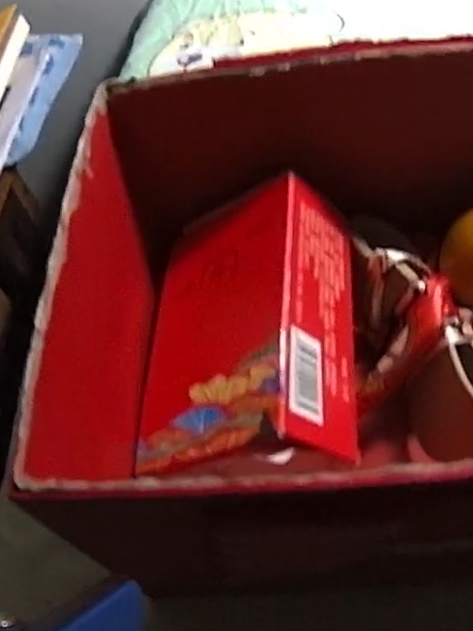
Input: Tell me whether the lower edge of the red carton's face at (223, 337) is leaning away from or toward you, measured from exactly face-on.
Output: toward me
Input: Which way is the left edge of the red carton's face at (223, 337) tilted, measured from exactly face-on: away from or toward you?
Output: away from me
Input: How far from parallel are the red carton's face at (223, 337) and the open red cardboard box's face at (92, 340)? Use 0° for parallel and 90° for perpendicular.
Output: 59 degrees
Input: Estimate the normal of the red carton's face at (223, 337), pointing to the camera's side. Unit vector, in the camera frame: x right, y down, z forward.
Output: (-0.66, -0.46, -0.60)
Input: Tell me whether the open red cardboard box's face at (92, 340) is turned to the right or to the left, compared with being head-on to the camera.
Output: to the right
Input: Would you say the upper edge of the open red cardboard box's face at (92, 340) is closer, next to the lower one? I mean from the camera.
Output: no
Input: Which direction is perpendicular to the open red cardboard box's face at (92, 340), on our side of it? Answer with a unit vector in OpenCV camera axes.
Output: (0.98, -0.10, -0.15)
